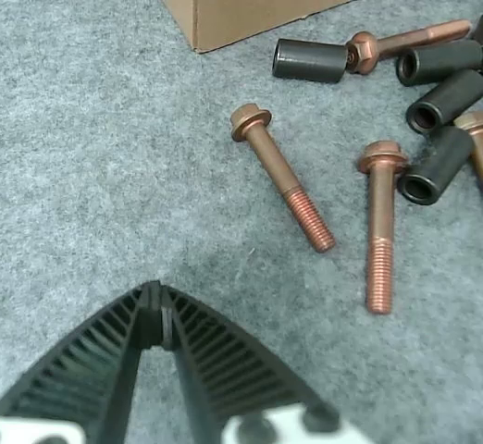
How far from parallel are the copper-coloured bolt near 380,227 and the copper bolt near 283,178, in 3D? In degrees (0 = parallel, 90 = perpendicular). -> 35°
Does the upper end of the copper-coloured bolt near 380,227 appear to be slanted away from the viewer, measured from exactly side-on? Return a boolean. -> true
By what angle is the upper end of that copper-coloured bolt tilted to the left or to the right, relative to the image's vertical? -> to the right by 1°
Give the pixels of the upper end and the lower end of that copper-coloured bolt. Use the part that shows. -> 382,141 and 379,314
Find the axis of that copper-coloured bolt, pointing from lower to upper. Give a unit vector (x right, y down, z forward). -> [0.12, -0.93, 0.34]
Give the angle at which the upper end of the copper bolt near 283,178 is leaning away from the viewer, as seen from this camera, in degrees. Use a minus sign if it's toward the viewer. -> 17
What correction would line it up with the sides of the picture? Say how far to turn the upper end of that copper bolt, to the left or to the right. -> turn it to the right by 32°
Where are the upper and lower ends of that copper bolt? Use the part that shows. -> 240,107 and 328,249
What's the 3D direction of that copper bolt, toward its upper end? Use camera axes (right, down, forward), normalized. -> [-0.47, -0.85, 0.25]
